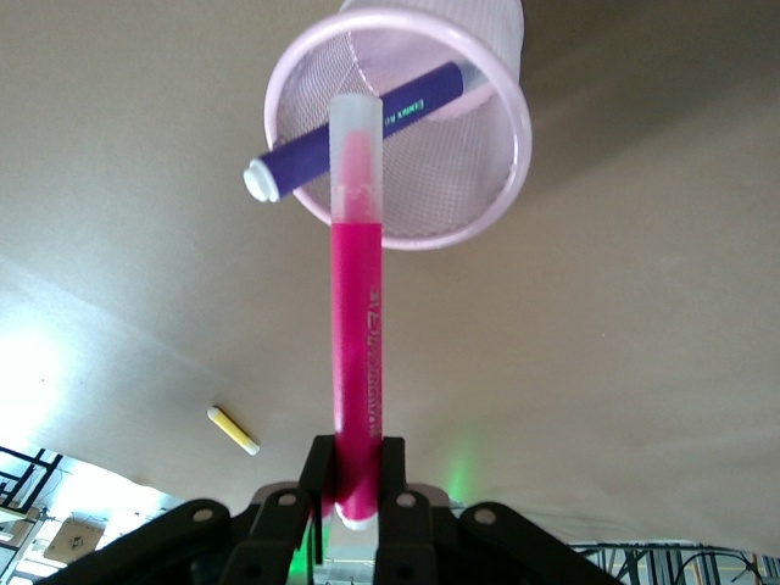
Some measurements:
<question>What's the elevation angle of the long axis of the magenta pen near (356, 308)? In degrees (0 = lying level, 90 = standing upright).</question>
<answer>40 deg</answer>
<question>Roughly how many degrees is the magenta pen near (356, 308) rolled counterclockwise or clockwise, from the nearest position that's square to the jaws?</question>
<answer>1 deg clockwise</answer>
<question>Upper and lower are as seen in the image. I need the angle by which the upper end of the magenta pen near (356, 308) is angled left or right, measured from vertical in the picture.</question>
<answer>0 deg</answer>
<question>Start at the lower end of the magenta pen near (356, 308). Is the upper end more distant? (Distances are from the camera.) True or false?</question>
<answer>false</answer>
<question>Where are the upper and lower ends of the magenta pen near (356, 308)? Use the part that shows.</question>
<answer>(355, 94) and (358, 528)</answer>
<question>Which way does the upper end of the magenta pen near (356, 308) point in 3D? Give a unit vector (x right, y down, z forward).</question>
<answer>x=0.01, y=-0.98, z=-0.18</answer>
